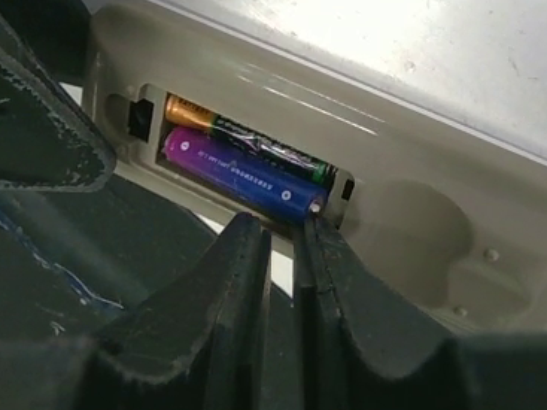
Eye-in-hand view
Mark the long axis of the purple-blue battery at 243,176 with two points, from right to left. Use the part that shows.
319,213 and 166,139
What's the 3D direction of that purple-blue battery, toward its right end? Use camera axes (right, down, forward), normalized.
x=0.86, y=0.42, z=-0.29
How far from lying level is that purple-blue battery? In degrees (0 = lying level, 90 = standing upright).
5 degrees
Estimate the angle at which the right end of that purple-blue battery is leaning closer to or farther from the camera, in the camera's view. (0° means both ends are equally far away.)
21 degrees closer to the camera
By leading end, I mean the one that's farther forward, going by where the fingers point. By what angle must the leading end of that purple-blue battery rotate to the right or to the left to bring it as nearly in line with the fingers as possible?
turn it 60 degrees to the right
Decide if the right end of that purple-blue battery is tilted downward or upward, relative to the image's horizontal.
downward
